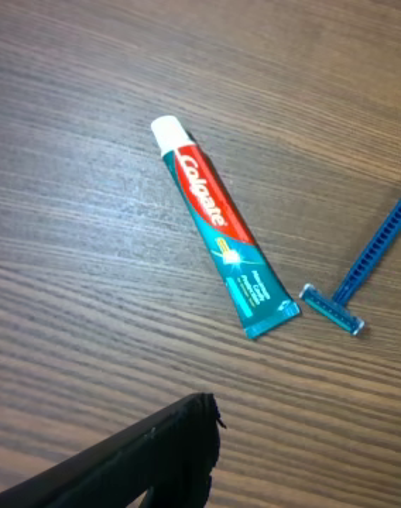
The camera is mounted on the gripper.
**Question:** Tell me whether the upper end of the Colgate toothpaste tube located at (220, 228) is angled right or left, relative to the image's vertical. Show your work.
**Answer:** Ends: upper (162, 116); lower (273, 328)
Result: Left

